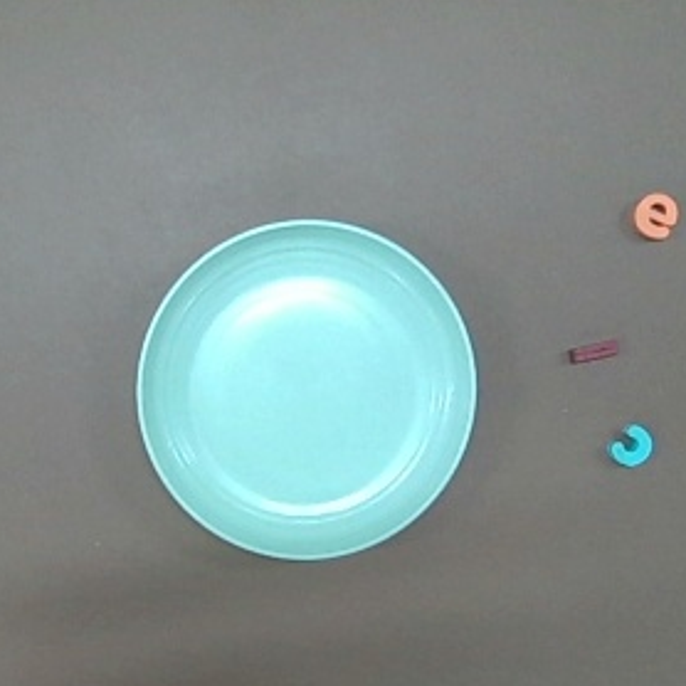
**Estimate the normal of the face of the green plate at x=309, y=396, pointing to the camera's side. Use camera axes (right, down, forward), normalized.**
x=0.12, y=-0.01, z=-0.99

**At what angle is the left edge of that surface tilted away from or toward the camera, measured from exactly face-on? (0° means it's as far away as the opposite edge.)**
5° toward.

